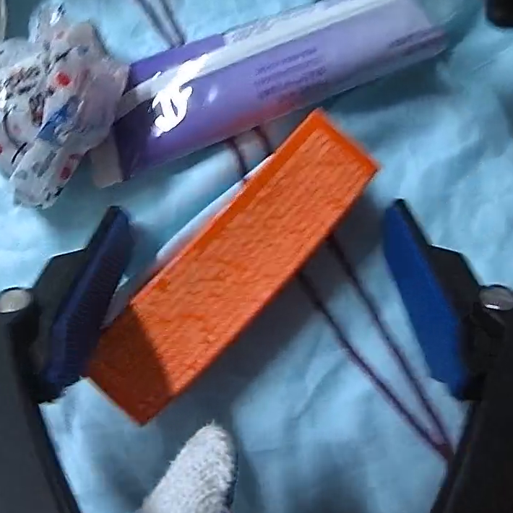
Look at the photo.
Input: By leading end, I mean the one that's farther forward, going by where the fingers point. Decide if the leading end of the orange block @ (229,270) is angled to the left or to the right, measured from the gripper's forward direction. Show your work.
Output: Ends: upper (347,134); lower (104,396)
Axis, lower to upper (right, down, forward): [0.66, -0.75, 0.08]
Fingers: [-0.02, -0.58, 0.82]
Result: right
